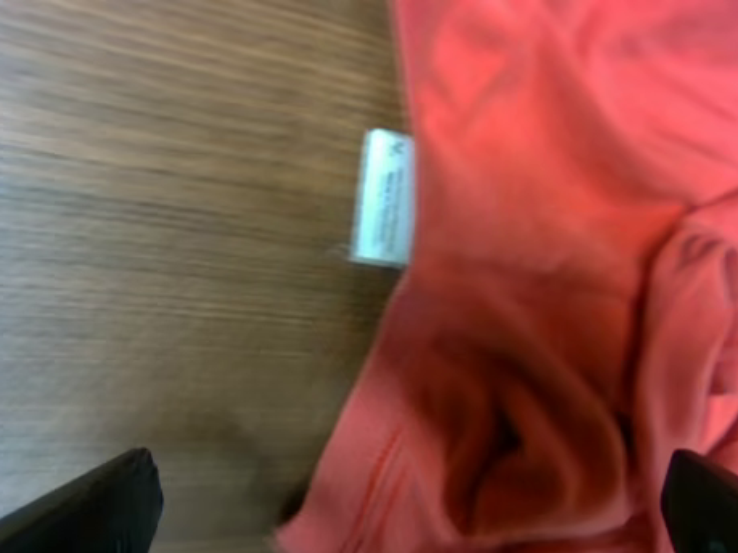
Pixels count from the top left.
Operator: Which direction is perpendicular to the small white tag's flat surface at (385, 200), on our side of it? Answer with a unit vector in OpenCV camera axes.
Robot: x=0.29, y=0.09, z=-0.95
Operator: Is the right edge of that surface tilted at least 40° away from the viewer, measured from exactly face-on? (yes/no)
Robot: No.
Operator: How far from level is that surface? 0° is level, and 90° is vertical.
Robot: 1°.
